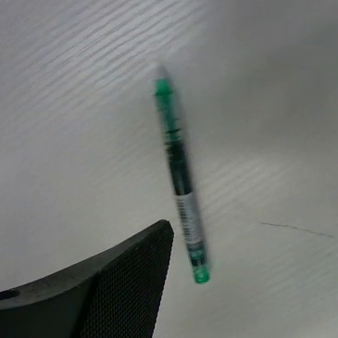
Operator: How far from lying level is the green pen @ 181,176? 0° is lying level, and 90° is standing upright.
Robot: 2 deg
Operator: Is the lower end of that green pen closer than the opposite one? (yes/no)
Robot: no
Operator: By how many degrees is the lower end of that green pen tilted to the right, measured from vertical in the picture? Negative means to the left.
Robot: 12
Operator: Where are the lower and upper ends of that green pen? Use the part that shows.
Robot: 203,283 and 158,66
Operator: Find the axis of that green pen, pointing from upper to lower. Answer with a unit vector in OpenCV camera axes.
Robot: (0.19, 0.93, 0.32)
